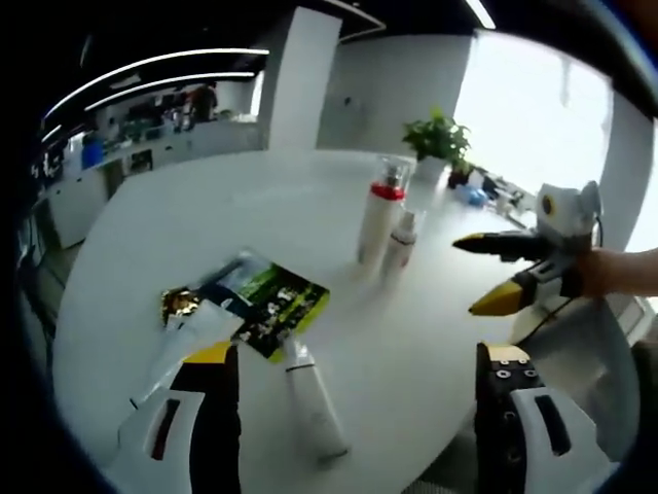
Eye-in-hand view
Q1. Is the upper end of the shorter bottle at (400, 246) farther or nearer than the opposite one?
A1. nearer

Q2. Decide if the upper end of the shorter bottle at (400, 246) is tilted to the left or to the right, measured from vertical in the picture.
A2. right

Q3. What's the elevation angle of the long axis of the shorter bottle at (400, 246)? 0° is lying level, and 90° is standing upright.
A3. 84°

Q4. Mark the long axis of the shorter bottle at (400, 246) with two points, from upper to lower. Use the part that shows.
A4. (413, 211) and (386, 281)

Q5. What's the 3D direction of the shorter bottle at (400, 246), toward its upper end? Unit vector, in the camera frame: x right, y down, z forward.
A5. x=0.18, y=-0.85, z=-0.49

